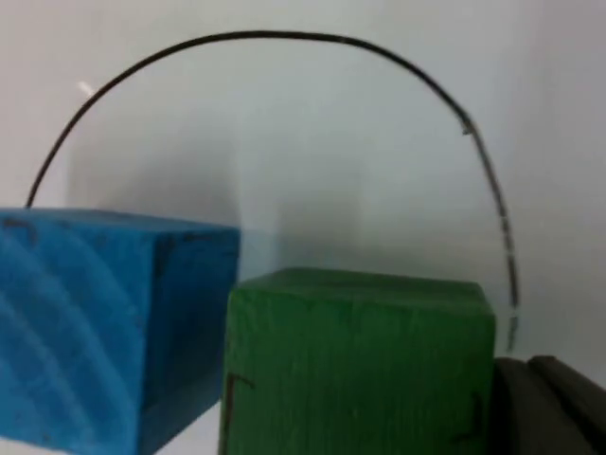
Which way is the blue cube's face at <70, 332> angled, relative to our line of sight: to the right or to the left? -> To the left.
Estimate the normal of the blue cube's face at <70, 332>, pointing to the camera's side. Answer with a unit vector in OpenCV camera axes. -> (-0.27, -0.03, -0.96)
